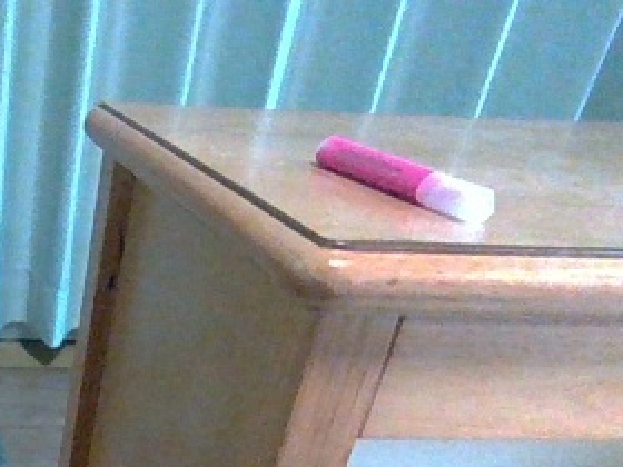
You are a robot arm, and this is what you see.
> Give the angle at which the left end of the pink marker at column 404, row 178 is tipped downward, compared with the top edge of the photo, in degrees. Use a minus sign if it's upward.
-21
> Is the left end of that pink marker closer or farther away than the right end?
farther away
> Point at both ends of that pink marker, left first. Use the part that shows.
column 319, row 146 and column 493, row 211
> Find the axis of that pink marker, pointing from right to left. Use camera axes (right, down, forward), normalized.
[-0.48, -0.29, 0.83]
